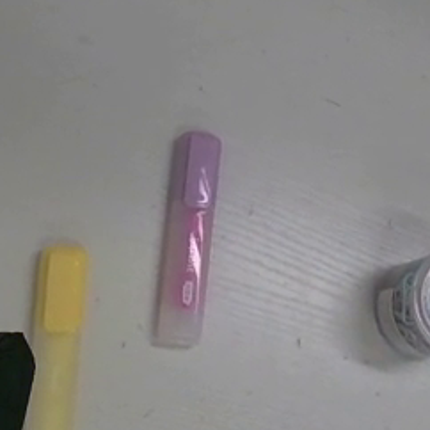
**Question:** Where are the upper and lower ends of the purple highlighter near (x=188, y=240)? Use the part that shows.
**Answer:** (x=201, y=131) and (x=175, y=347)

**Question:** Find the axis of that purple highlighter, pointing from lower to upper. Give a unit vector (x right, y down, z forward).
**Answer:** [0.11, -0.97, 0.22]

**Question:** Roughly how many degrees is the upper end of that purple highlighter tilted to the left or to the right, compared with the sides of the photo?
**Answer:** right by 7°

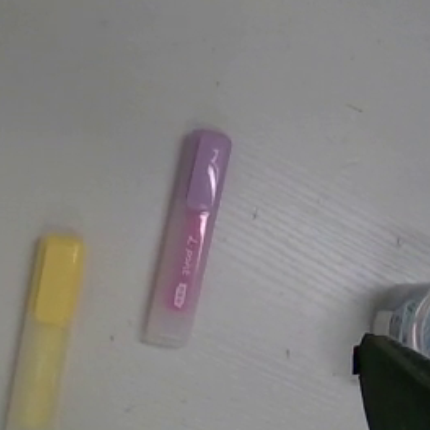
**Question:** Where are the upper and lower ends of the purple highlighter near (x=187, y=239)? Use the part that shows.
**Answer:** (x=211, y=130) and (x=164, y=346)

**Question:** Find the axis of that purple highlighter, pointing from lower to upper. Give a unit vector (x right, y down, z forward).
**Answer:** [0.21, -0.97, 0.15]

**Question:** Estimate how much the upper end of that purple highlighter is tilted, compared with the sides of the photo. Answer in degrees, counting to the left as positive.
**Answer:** -12

